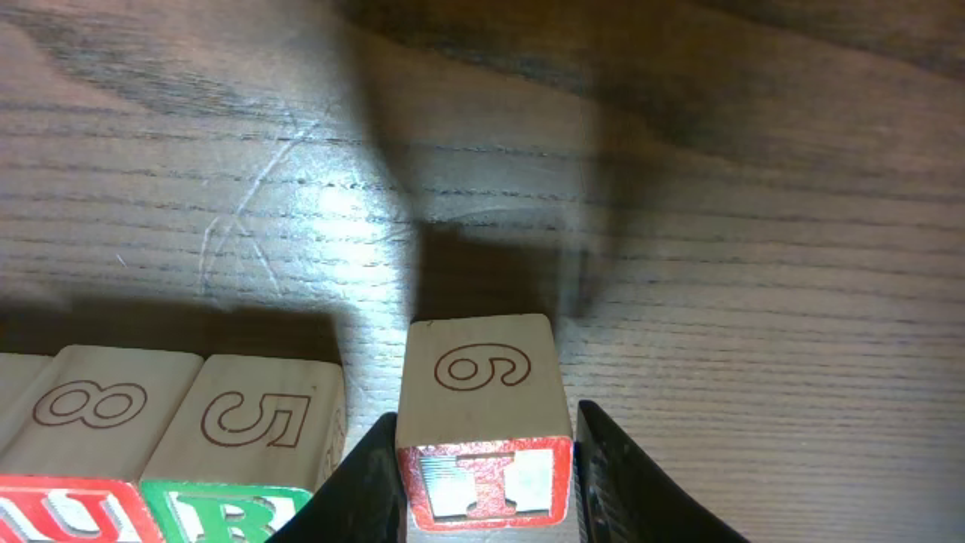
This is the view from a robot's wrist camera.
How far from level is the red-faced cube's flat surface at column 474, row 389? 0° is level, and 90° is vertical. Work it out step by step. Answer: Normal (right, down, forward): [-0.05, -0.76, -0.64]
Up: [0.03, 0.59, -0.81]
Result: 86 deg
